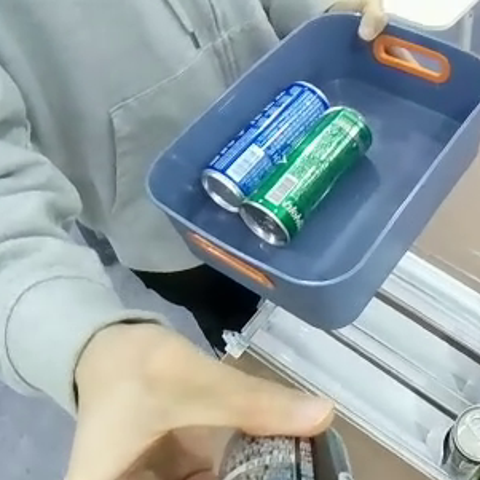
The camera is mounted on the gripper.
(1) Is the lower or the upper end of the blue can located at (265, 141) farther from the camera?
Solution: Upper.
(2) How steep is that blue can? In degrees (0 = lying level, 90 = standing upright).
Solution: 1°.
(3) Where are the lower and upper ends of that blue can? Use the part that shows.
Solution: (214, 196) and (317, 88)
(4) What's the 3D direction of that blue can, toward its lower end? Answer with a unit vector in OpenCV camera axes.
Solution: x=-0.61, y=0.73, z=-0.32
